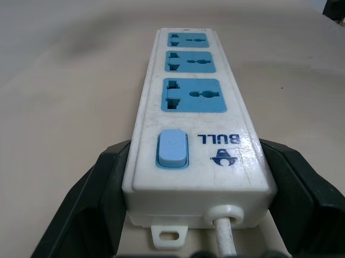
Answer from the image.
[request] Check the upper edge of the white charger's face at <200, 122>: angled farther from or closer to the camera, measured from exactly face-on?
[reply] Farther
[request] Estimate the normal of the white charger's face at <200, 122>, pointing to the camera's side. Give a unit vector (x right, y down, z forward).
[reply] [0.01, -0.73, -0.68]
